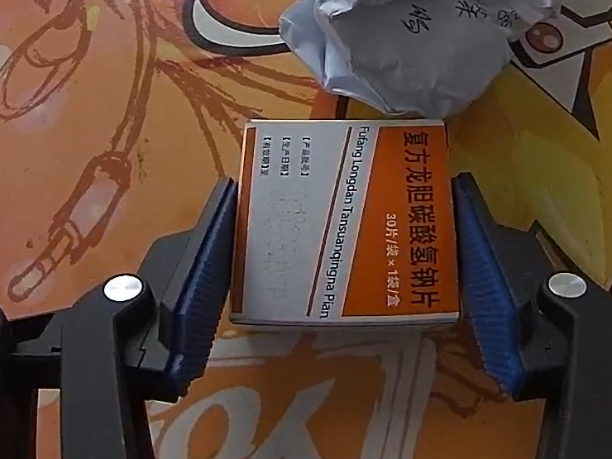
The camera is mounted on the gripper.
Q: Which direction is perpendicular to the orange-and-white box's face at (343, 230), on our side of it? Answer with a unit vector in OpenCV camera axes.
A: x=-0.14, y=-0.31, z=-0.94
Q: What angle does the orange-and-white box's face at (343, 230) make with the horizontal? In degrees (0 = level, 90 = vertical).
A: 4°
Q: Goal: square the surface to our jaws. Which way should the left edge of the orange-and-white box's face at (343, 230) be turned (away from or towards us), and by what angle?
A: Turn it towards us by 5°
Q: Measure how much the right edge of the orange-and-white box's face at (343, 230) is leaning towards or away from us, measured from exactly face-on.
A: Towards by 5°
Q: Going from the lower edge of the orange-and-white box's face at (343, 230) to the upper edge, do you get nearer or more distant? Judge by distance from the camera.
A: More distant
